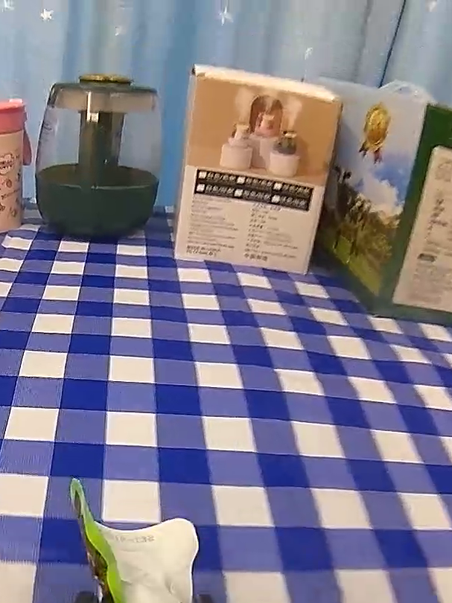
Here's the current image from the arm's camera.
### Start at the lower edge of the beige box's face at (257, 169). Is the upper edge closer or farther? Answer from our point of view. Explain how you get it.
Normal (right, down, forward): x=0.07, y=0.41, z=-0.91
Result: closer

